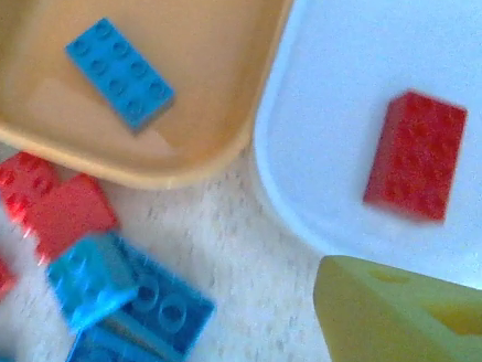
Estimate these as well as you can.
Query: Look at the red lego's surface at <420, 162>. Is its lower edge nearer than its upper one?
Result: yep
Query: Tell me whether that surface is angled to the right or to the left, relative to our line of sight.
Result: right
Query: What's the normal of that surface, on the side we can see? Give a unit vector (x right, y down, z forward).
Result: x=0.13, y=-0.13, z=-0.98
